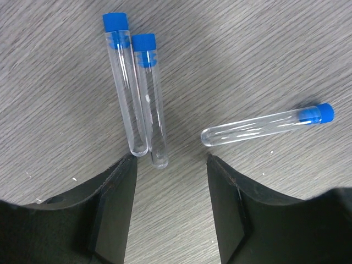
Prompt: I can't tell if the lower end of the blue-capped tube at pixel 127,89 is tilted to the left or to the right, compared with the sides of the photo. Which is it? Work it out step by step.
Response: Ends: lower 140,156; upper 112,13
Result: Right

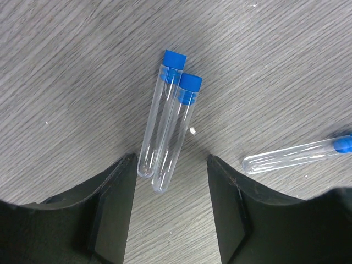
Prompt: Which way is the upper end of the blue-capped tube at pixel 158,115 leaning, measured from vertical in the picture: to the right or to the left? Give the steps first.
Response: Ends: upper 174,52; lower 142,177
Result: Right

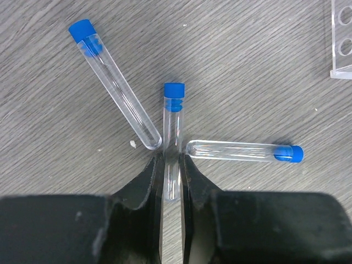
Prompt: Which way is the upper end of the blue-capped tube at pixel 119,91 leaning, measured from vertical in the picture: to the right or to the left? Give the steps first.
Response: Ends: upper 76,22; lower 156,148
Result: Left

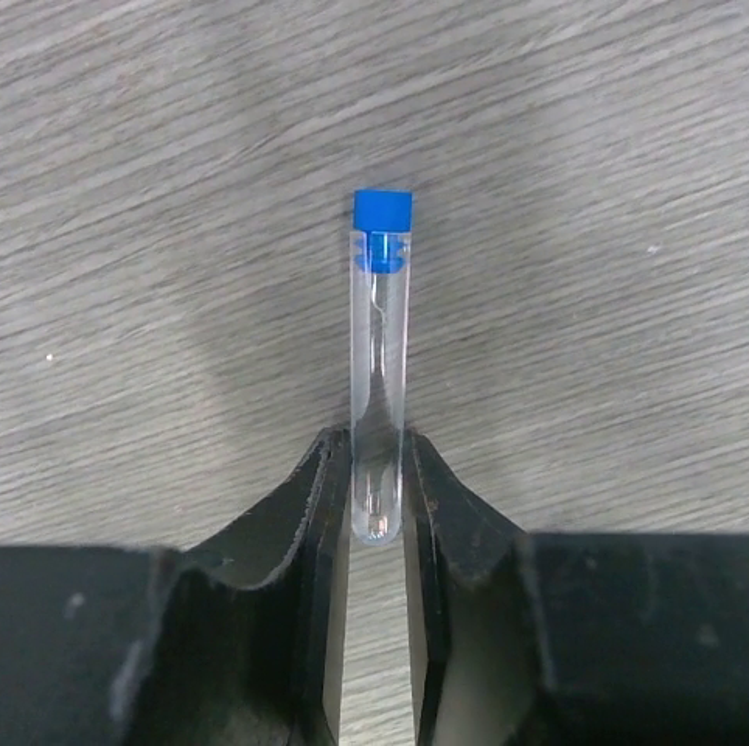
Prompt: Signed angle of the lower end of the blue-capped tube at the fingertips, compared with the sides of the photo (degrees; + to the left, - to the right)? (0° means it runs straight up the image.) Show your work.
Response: Ends: lower 376,544; upper 379,190
Result: 0

